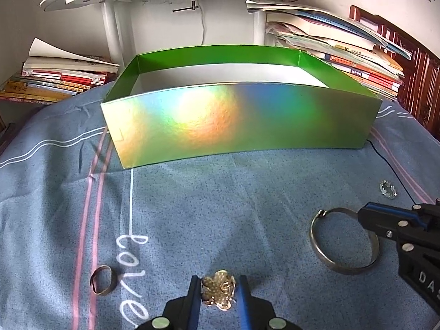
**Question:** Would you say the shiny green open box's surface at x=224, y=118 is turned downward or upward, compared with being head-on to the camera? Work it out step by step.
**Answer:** Normal (right, down, forward): x=0.18, y=0.66, z=-0.73
Result: downward

